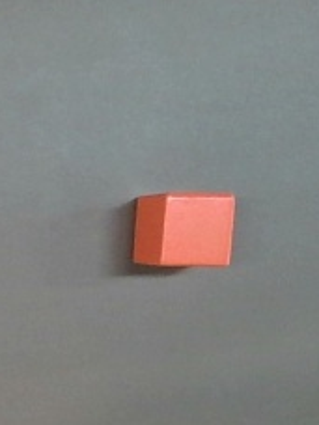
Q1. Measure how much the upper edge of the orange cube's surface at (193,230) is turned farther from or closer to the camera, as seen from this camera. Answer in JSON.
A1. {"direction": "farther", "degrees": 3}

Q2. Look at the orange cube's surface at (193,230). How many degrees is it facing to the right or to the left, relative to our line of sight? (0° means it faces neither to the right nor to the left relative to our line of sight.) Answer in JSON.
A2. {"direction": "right", "degrees": 27}

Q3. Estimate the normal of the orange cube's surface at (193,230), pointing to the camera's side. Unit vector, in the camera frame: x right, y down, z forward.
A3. (0.42, -0.07, -0.91)

